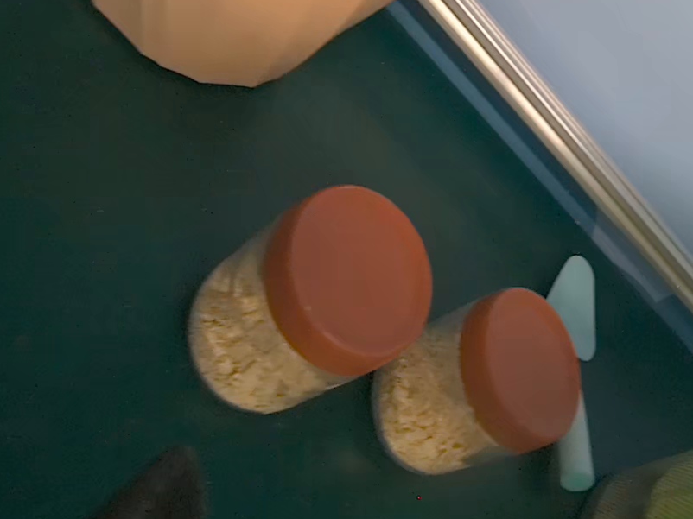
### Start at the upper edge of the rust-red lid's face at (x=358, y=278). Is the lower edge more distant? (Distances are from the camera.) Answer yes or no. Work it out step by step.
Normal (right, down, forward): (0.56, -0.29, -0.78)
Result: No.

